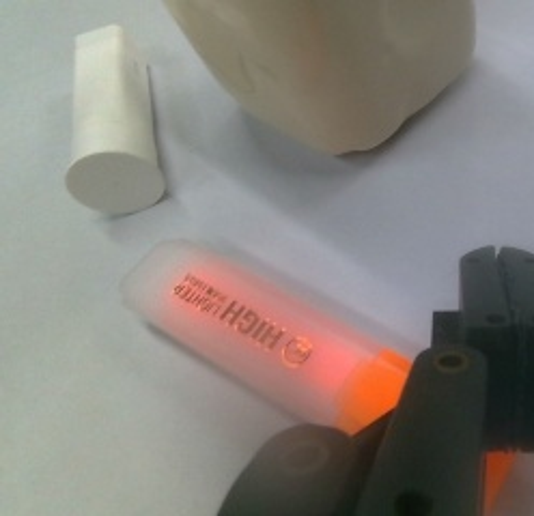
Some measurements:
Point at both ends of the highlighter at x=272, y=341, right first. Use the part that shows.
x=391, y=410 and x=137, y=262
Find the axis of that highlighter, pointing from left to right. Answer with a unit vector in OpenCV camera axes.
(0.70, 0.39, -0.60)
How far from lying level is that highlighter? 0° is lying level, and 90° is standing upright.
1 degree.
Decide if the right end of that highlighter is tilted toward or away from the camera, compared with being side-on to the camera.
Toward.
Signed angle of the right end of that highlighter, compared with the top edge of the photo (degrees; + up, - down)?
-30
